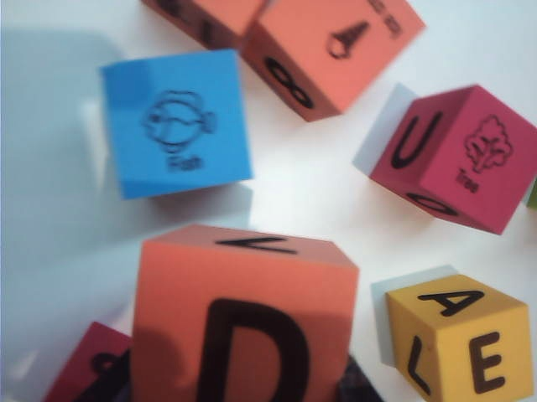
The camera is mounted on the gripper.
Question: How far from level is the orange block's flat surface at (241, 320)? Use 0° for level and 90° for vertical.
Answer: 11°

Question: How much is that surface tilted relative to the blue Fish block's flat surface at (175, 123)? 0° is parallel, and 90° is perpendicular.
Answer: 11°

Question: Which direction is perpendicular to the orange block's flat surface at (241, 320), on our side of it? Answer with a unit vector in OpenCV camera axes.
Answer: x=0.01, y=0.04, z=-1.00

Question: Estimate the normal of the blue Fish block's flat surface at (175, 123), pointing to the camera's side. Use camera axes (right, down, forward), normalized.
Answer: x=0.17, y=0.13, z=-0.98

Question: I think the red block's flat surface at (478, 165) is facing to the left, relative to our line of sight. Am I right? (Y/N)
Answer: N

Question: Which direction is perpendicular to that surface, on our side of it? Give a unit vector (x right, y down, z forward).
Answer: x=0.17, y=0.13, z=-0.98

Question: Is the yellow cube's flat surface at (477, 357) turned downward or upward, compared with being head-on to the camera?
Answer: down

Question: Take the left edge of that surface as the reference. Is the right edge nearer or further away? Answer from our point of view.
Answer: further away

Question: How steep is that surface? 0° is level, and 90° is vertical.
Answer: 0°

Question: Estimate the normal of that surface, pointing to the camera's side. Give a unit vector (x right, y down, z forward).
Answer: x=0.18, y=0.13, z=-0.97

